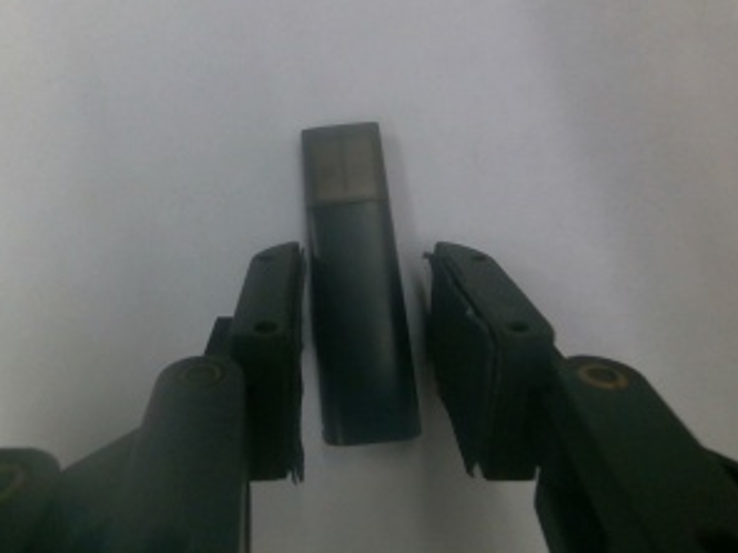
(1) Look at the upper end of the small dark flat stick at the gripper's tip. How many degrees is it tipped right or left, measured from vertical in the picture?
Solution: Left by 8°
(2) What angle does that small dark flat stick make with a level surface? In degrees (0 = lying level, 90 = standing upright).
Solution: 2°
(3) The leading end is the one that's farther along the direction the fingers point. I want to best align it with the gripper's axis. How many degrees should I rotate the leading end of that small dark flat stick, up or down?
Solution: Turn it down by 65°
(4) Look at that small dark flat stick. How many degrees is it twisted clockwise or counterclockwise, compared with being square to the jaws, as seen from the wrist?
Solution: Counterclockwise by 9°
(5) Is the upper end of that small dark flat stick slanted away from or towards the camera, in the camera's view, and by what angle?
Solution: Away by 4°
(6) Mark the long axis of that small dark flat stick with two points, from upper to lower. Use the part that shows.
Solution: (333, 125) and (377, 442)
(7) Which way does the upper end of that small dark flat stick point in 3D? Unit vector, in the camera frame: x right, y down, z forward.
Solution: [-0.14, -0.99, 0.07]
